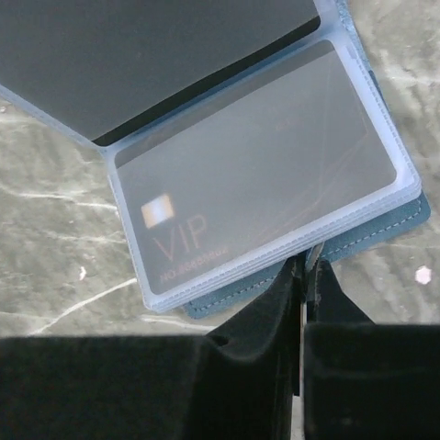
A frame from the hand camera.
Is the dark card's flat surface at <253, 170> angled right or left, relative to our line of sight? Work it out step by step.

Normal (right, down, forward): (-0.47, -0.12, -0.87)
Result: left

